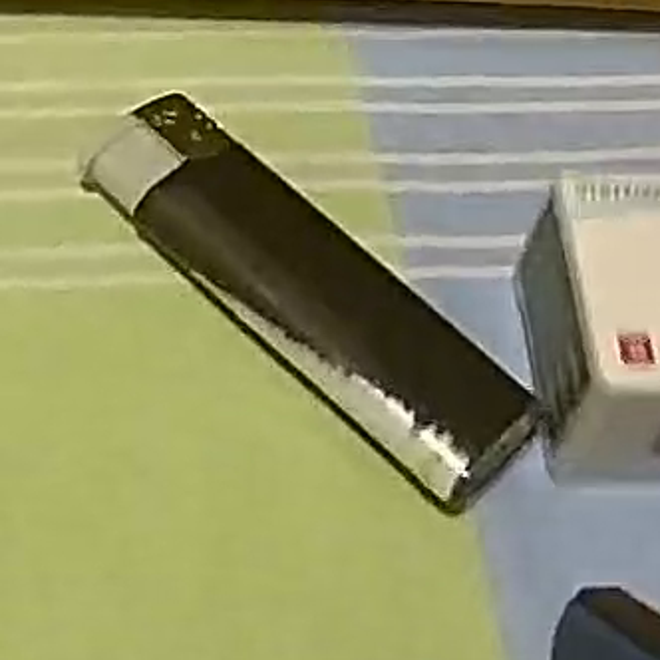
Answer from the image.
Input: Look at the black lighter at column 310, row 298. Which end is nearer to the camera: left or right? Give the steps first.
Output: Ends: right column 505, row 469; left column 113, row 128
Axis, left to right (right, down, forward): (0.73, 0.63, -0.26)
Result: The right end.
